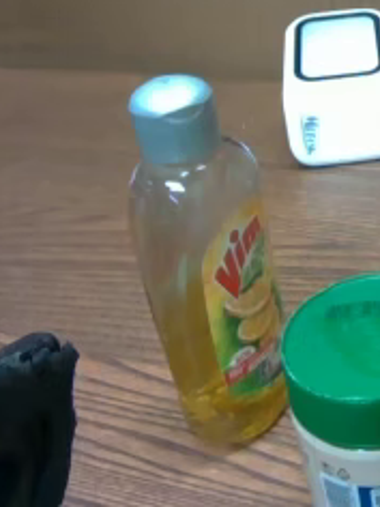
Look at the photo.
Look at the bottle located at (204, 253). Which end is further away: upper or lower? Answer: Lower.
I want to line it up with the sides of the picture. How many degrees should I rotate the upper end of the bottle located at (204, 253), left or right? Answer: Turn it 11 degrees right.
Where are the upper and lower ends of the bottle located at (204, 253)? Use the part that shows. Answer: (169, 75) and (242, 442)
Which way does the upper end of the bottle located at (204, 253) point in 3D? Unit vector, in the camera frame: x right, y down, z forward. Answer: x=-0.20, y=-0.89, z=-0.42
